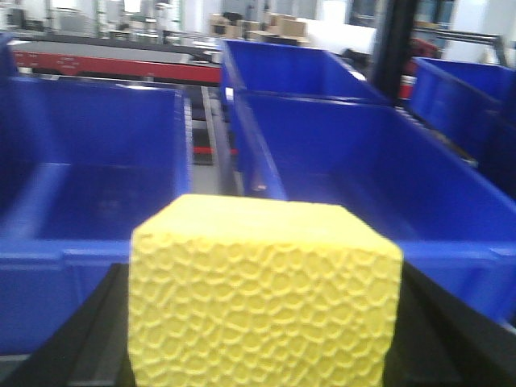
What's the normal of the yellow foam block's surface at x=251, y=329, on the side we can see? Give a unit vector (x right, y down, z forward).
x=0.07, y=0.31, z=-0.95
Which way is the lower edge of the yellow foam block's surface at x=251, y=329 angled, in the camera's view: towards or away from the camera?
away
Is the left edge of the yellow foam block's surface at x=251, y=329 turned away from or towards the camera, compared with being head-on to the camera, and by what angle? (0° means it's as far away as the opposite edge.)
4 degrees towards
